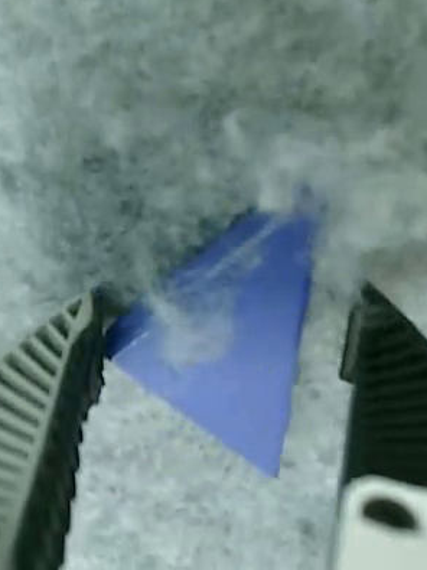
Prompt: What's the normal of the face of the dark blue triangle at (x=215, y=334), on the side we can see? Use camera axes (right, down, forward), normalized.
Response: x=0.03, y=0.31, z=-0.95

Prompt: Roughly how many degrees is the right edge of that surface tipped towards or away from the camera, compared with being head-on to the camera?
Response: 2 degrees away

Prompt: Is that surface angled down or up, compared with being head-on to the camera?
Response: Down

